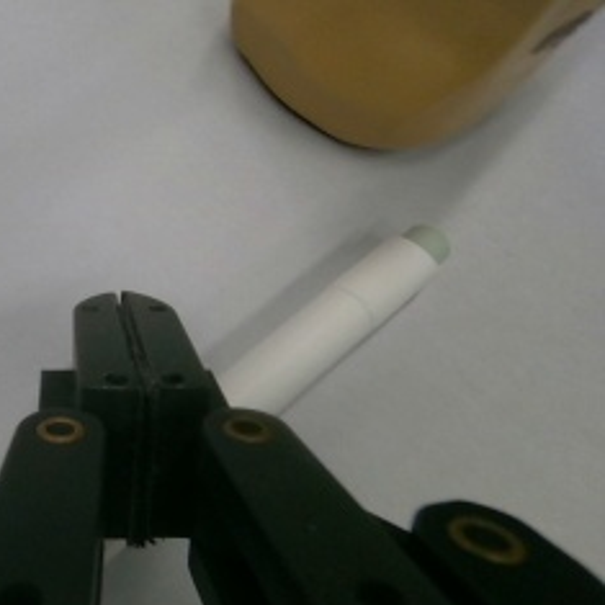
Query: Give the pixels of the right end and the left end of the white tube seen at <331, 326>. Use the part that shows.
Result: <440, 232> and <235, 409>
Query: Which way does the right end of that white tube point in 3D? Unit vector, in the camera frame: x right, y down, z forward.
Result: [0.63, -0.56, 0.54]
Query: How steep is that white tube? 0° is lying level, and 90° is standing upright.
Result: 2 deg.
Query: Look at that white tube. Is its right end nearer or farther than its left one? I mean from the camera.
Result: Farther.
